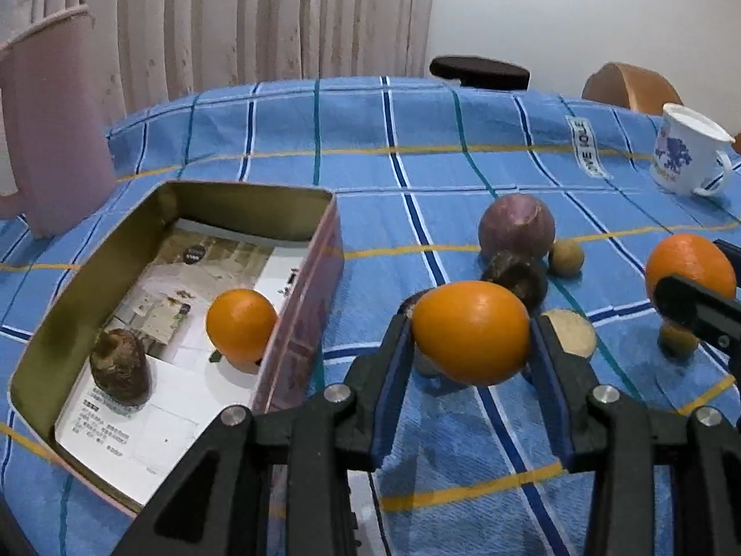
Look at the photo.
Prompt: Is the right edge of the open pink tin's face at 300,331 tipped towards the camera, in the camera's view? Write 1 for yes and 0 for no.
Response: 0

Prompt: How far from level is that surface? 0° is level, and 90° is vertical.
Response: 88°

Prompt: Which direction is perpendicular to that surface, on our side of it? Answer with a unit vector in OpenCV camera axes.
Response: x=0.98, y=0.06, z=-0.18

